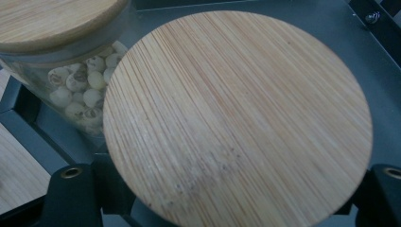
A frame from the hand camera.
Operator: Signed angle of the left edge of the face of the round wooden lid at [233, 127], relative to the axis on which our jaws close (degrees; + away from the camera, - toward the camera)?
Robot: 2
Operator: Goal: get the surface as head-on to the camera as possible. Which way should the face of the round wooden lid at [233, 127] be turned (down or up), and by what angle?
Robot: Turn it down by 17°
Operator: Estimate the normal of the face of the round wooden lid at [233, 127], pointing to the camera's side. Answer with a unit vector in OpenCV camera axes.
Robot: x=-0.03, y=-0.35, z=-0.94
